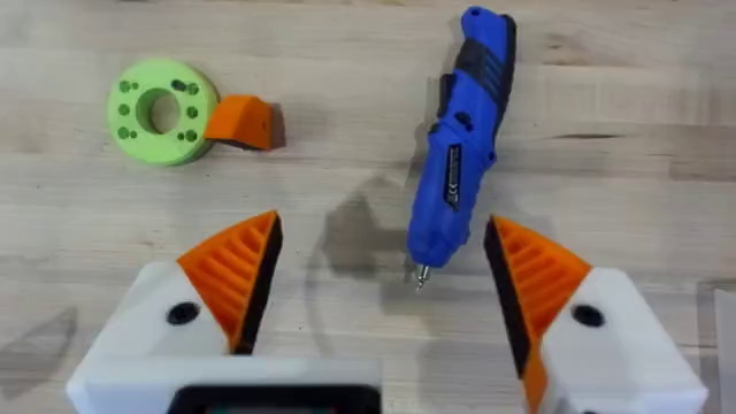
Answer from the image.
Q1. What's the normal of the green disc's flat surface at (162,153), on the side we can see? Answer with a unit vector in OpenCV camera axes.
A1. (-0.06, 0.05, -1.00)

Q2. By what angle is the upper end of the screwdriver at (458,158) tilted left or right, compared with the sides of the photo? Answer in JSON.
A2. {"direction": "right", "degrees": 16}

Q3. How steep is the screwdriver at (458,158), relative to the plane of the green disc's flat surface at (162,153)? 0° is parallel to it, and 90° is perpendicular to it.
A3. 3°

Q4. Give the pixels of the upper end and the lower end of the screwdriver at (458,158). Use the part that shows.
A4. (500,11) and (420,291)

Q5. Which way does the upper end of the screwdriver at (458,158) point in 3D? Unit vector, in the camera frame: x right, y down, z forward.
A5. (0.28, -0.96, -0.01)

